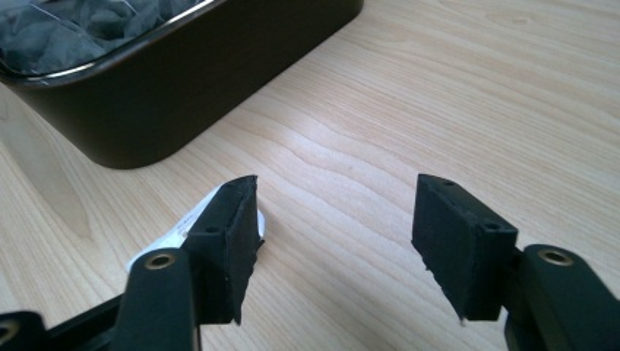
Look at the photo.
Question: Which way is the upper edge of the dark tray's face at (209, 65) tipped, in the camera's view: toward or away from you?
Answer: toward

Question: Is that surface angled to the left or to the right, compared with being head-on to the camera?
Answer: right

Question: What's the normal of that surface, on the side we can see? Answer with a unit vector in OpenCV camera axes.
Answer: [0.73, 0.53, -0.43]

